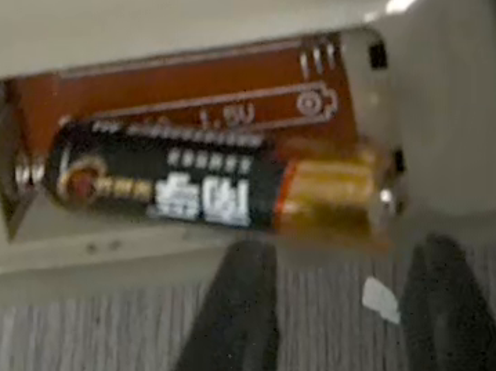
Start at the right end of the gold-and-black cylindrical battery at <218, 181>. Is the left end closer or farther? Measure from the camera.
farther
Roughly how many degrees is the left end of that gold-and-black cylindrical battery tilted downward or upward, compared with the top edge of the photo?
upward by 7°
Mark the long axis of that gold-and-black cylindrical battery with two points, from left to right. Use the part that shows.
<33, 158> and <397, 204>
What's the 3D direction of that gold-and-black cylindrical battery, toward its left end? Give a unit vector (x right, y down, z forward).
[-0.96, -0.13, 0.26]
